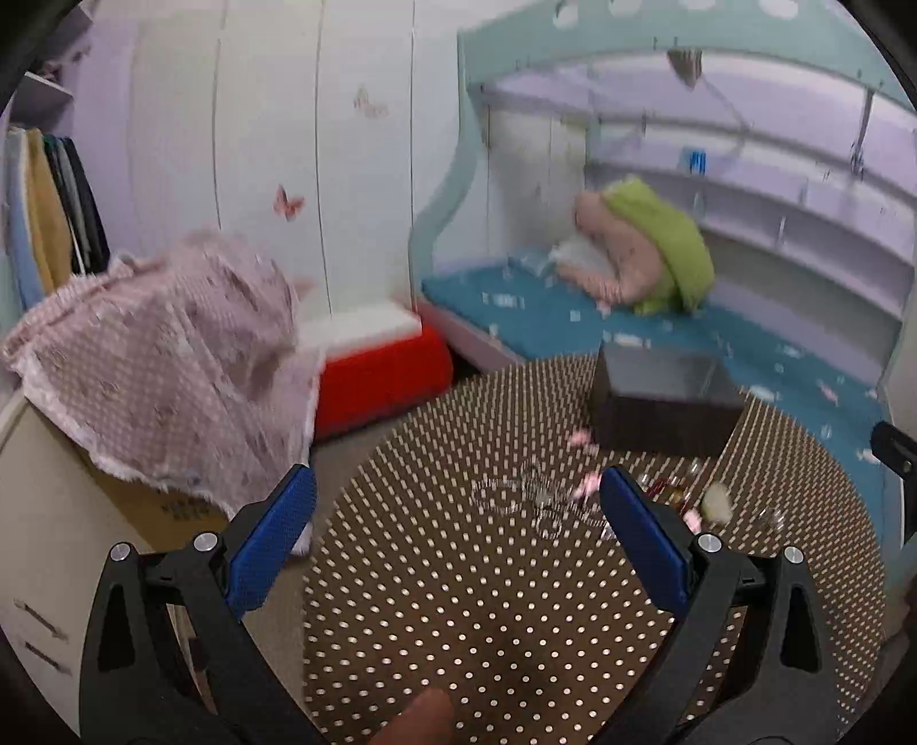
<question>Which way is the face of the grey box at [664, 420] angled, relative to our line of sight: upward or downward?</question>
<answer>Downward.</answer>
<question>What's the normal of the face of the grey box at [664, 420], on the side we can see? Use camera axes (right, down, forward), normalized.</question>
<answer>[-0.25, 0.52, -0.82]</answer>
